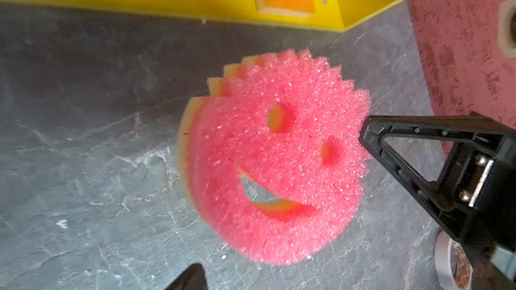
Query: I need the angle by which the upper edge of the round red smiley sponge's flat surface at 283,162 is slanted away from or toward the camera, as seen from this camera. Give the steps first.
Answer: Normal (right, down, forward): x=0.38, y=0.07, z=-0.92
Result: Toward by 7°.
